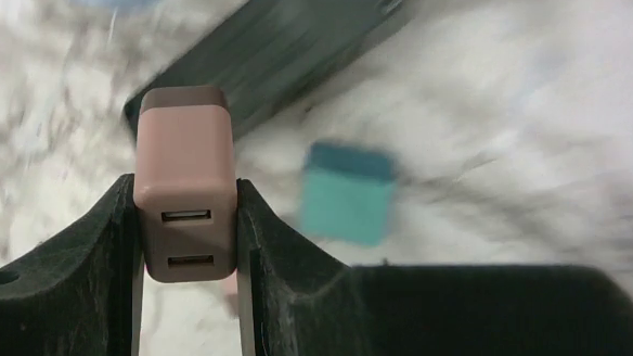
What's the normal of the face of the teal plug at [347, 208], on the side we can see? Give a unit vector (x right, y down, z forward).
[-0.12, 0.25, -0.96]
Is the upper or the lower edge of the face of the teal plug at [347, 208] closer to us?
Upper.
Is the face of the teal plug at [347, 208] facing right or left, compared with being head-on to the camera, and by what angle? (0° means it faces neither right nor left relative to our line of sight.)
4 degrees left.
